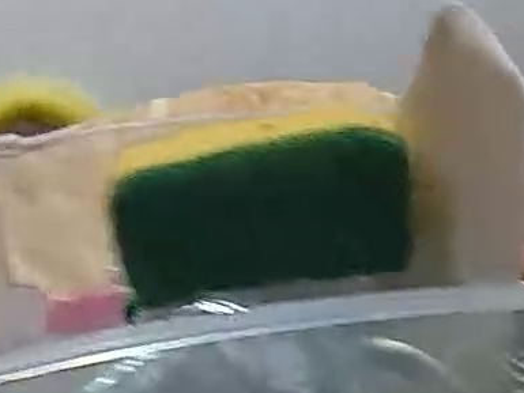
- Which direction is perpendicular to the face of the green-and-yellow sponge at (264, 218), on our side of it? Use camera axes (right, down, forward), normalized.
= x=0.14, y=0.36, z=-0.92
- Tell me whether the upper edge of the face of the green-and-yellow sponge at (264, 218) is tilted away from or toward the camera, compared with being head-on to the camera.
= Toward the camera.
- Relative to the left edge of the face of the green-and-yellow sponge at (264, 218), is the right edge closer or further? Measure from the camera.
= Further.
